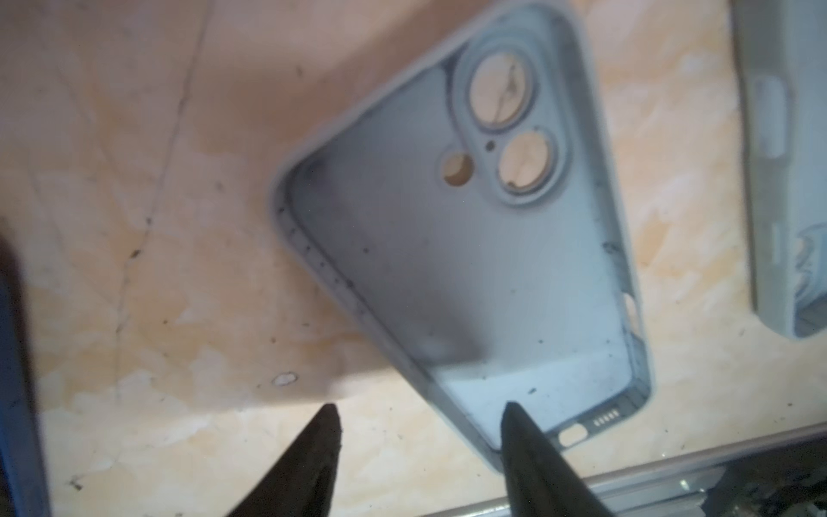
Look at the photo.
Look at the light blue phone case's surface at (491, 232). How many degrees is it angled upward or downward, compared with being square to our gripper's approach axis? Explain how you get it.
Normal (right, down, forward): (0.14, 0.46, -0.88)
Fingers: (0.01, -0.46, 0.89)
Result: 1 deg down

